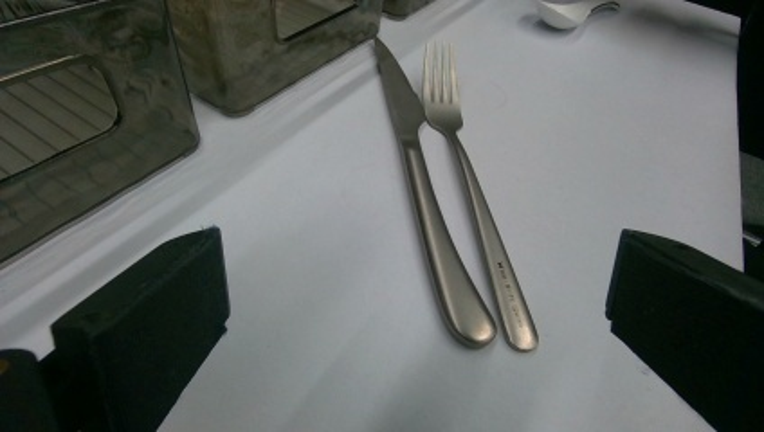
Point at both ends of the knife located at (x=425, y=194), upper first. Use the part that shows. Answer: (x=381, y=36) and (x=468, y=349)
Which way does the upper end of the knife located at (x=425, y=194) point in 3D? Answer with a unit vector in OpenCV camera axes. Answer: x=-0.13, y=-0.77, z=0.63
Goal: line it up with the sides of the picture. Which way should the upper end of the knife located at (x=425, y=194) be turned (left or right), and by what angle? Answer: Turn it 16 deg right
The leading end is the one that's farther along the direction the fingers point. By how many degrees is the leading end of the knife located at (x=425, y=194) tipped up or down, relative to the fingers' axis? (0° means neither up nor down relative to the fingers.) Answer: 33 deg up
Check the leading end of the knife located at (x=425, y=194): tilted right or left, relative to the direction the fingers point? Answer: Left
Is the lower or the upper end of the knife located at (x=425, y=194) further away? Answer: Upper
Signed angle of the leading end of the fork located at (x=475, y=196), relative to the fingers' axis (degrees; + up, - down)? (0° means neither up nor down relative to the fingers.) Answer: 34
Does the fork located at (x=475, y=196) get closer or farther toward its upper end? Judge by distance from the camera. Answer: Farther
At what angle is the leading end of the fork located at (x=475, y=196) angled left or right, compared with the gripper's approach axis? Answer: 8 deg left
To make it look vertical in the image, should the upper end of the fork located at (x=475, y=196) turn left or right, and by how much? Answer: Turn it 19 deg right
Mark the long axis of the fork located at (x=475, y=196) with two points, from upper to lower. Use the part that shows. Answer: (x=422, y=46) and (x=528, y=350)
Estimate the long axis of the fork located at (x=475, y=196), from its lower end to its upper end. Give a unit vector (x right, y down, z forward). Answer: x=-0.12, y=-0.78, z=0.61
